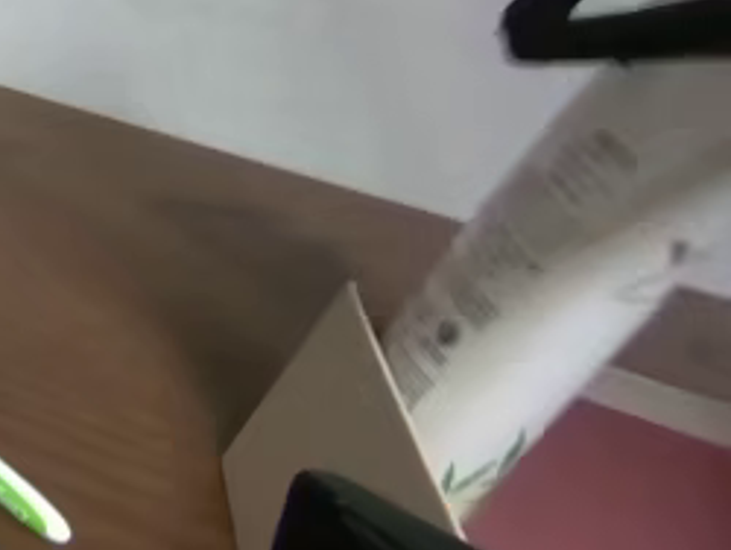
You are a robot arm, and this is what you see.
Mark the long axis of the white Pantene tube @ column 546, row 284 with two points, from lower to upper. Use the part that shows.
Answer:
column 406, row 482 and column 707, row 59
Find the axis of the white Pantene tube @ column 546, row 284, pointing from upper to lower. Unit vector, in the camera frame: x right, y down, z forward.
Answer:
x=-0.47, y=0.85, z=0.24
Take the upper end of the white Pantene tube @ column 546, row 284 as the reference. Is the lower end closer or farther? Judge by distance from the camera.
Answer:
Farther
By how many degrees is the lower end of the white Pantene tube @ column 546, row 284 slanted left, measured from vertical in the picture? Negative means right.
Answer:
35
